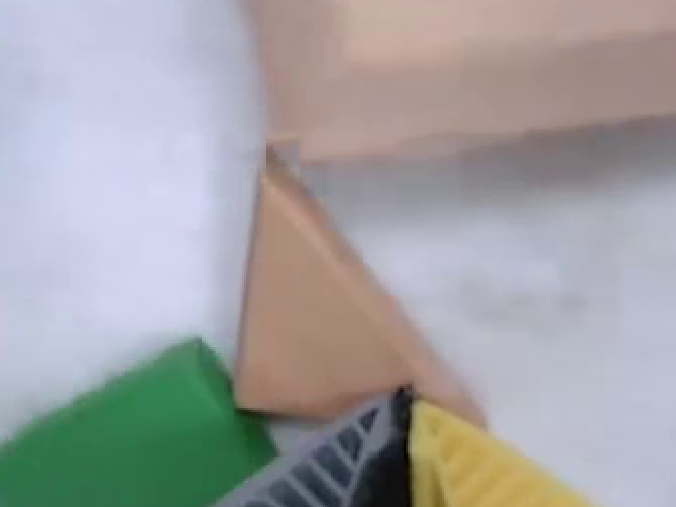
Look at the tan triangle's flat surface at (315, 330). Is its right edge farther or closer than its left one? closer
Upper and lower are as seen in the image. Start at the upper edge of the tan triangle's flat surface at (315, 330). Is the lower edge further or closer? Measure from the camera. further
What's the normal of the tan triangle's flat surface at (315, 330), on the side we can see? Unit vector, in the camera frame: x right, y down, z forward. (-0.12, 0.27, -0.95)
